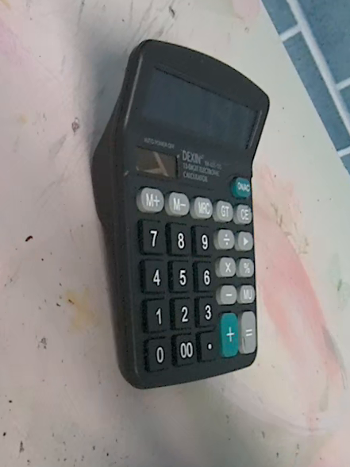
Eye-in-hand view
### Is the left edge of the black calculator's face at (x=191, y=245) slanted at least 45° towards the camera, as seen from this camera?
Yep

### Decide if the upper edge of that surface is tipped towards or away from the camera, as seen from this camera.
Away from the camera

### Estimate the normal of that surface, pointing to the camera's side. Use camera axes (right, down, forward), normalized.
(0.82, -0.13, -0.55)

